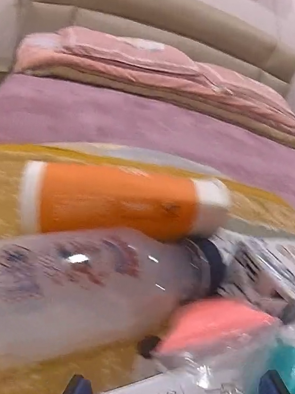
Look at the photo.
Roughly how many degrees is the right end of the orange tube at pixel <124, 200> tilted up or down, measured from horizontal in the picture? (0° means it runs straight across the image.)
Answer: 5° down
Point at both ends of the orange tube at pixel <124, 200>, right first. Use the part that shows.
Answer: <230, 212> and <18, 195>
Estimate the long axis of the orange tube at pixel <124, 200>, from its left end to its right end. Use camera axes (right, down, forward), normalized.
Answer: x=0.99, y=0.10, z=0.05
